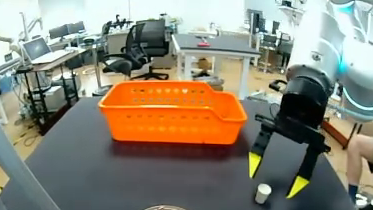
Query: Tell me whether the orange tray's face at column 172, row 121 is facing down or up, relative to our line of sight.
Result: down
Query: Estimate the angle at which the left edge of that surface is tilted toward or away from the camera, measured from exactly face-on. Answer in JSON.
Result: {"direction": "away", "degrees": 5}
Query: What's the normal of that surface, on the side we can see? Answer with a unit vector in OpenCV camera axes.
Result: [-0.02, 0.55, -0.83]
